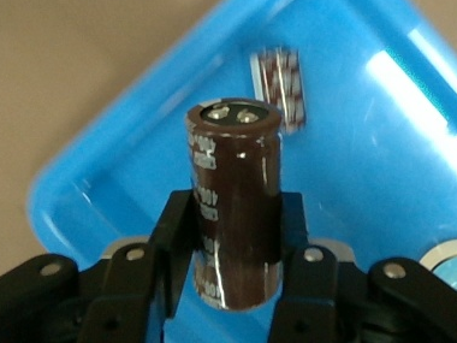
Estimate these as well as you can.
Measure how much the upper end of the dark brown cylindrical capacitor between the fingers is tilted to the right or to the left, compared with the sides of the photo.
0 deg.
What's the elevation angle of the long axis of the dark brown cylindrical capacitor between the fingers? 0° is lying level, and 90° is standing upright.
4 deg.
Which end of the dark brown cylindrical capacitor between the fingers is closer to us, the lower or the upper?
The upper end.
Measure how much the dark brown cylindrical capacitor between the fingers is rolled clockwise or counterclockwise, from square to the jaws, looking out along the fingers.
2 deg clockwise.
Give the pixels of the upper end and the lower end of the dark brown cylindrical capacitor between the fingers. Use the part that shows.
236,99 and 237,309
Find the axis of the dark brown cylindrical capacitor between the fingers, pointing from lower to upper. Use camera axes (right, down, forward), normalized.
x=-0.02, y=-0.90, z=-0.43
